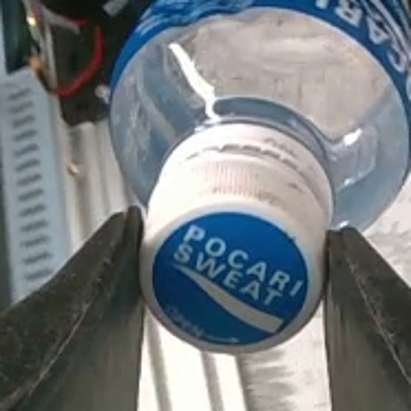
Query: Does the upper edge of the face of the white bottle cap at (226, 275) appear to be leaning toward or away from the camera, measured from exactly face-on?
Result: Toward.
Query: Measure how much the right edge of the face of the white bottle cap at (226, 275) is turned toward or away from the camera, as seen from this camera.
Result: Toward by 7 degrees.
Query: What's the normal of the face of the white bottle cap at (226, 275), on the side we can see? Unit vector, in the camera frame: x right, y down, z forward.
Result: [-0.13, 0.43, -0.89]
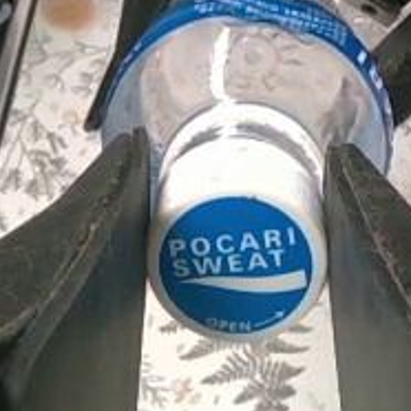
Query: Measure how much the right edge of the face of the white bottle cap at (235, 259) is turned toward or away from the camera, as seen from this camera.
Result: Toward by 2 degrees.
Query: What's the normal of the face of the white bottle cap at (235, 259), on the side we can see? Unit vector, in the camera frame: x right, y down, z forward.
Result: [-0.06, 0.39, -0.92]
